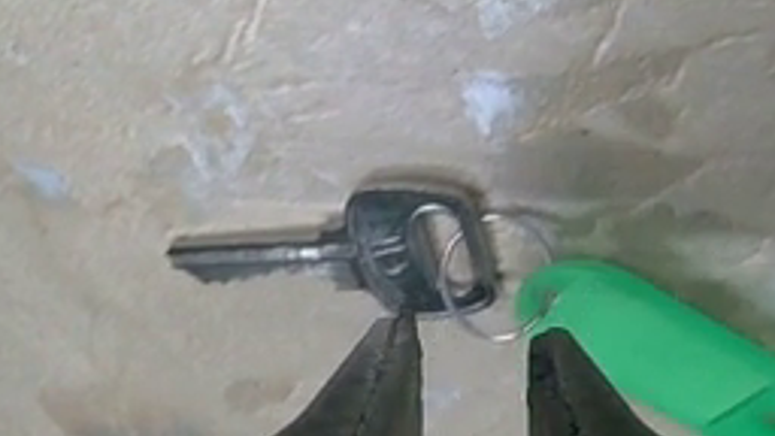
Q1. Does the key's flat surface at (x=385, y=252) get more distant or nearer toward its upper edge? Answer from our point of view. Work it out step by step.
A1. Normal (right, down, forward): x=-0.34, y=0.53, z=-0.78
Result: Nearer.

